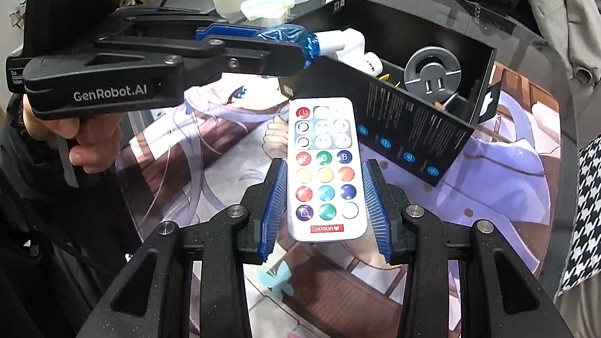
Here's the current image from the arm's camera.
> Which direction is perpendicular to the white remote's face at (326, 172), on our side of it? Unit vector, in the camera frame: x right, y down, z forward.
(-0.11, -0.34, -0.93)
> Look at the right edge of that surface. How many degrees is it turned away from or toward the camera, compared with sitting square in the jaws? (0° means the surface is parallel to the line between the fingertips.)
Toward the camera by 1 deg.
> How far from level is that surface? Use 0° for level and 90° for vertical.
10 deg.
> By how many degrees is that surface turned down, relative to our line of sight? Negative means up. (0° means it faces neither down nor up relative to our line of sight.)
-19
